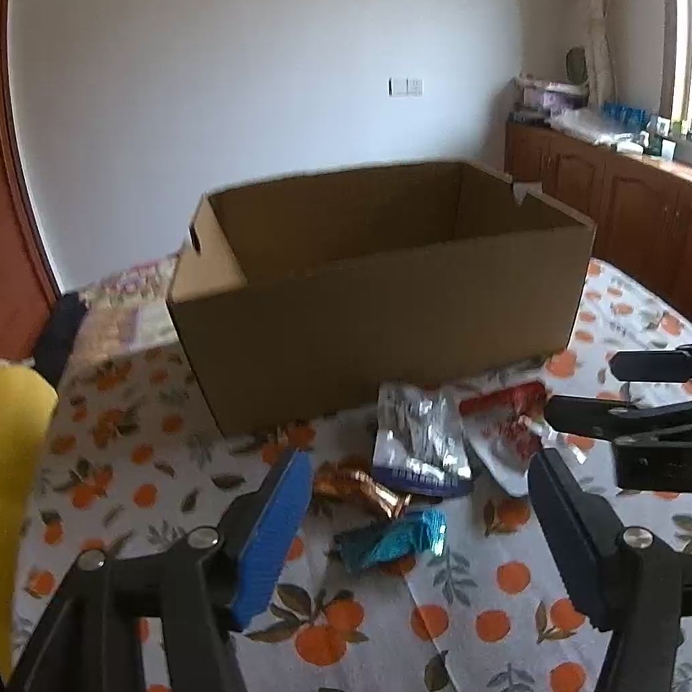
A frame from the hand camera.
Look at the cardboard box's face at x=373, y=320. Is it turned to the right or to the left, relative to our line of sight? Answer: to the right
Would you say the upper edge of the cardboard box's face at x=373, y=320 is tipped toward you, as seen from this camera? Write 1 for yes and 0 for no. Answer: 1
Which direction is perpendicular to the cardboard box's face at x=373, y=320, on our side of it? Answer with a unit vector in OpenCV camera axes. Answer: [0.24, 0.61, -0.75]
